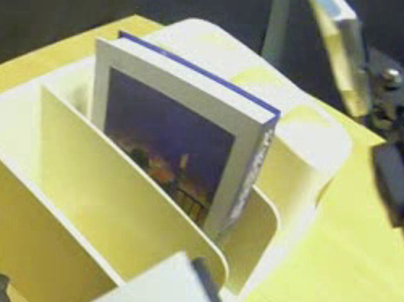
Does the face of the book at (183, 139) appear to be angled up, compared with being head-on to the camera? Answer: no
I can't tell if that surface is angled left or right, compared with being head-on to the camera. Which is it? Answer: left
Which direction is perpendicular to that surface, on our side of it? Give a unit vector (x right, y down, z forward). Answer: x=-0.56, y=0.35, z=-0.75
